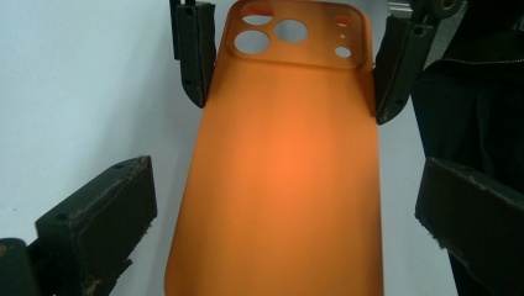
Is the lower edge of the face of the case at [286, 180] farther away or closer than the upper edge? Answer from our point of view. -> Closer
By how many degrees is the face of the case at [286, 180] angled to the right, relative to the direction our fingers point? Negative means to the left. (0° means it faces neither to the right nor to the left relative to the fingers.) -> 3
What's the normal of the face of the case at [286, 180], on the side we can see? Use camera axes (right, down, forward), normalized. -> x=0.04, y=-0.41, z=-0.91
